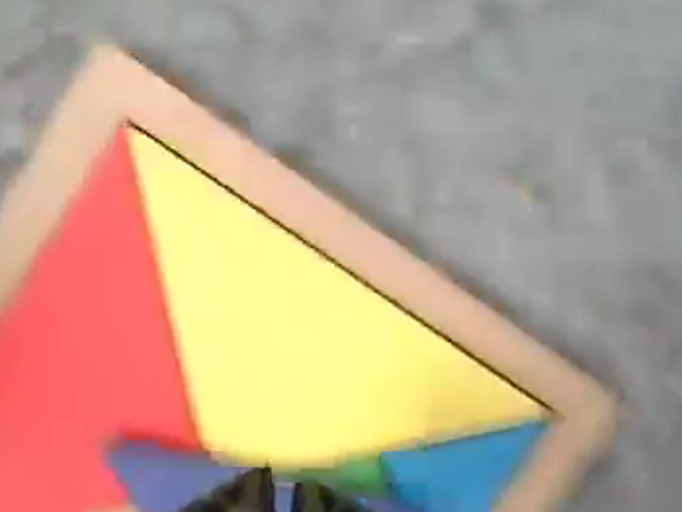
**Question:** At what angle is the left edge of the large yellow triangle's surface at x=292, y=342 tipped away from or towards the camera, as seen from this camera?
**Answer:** 3° towards the camera

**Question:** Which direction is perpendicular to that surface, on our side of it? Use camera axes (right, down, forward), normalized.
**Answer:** [0.11, 0.05, -0.99]

